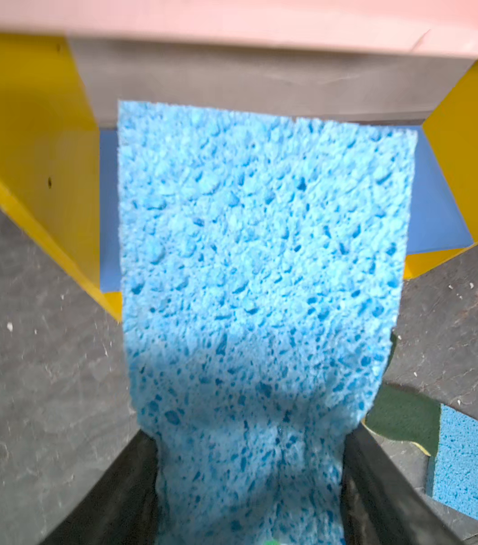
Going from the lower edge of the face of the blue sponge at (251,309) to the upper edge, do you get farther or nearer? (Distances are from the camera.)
nearer
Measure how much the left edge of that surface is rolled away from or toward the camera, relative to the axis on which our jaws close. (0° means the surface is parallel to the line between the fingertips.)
2° toward the camera
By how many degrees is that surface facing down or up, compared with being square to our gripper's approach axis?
19° up
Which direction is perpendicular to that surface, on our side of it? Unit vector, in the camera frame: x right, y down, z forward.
[0.00, 0.17, -0.99]
